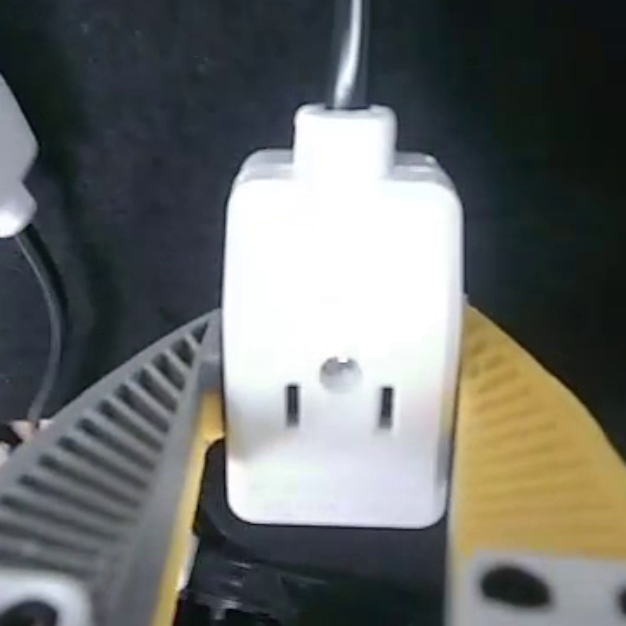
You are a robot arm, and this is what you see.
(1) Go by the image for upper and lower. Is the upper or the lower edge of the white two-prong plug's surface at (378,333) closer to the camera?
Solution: the upper edge
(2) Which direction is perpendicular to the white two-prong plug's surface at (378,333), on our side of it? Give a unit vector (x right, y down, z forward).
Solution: [-0.04, 0.38, -0.92]
